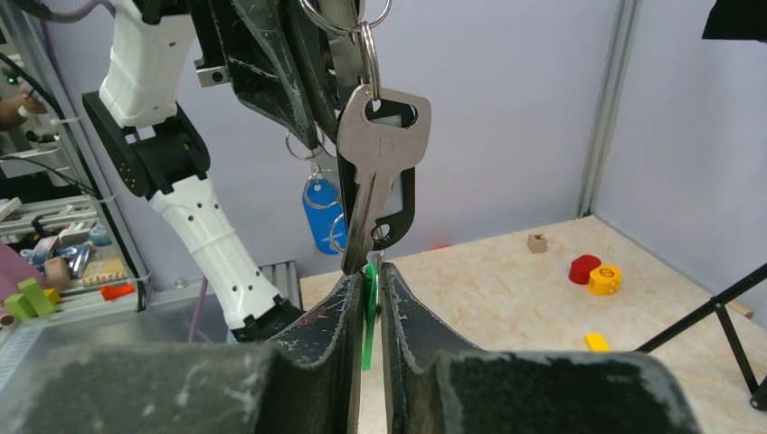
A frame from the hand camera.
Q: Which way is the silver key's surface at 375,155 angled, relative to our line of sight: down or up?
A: Down
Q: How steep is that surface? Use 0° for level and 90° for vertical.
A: 89°
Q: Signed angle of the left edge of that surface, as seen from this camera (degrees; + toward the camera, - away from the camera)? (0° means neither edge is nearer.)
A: 12
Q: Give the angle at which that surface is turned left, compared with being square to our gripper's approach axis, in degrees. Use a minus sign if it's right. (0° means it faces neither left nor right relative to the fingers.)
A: -13
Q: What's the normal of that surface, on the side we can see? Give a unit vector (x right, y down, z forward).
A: x=0.21, y=0.48, z=-0.85
